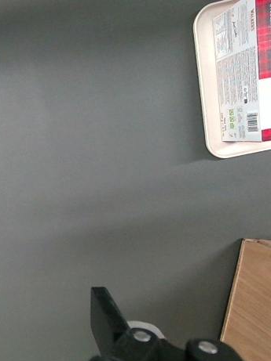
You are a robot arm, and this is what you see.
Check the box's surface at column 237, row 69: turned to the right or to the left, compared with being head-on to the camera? Left.
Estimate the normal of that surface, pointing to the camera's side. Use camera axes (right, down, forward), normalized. (-0.94, 0.16, -0.30)
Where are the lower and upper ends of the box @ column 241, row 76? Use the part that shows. column 242, row 143 and column 240, row 0
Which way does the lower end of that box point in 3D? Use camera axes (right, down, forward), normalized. (0.09, 0.98, 0.20)
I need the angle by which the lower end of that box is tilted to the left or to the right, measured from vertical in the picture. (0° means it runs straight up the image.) 1° right.
